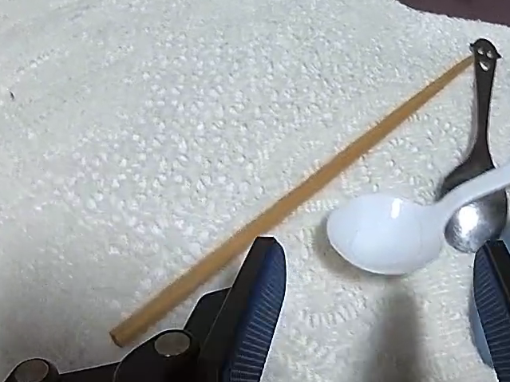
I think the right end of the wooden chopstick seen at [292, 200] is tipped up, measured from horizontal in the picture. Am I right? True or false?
true
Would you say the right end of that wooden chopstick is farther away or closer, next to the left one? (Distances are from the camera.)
farther away
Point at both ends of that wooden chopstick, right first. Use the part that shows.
[472, 57] and [113, 340]
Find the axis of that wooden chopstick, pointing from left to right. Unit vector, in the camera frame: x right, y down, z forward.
(0.73, -0.53, 0.42)
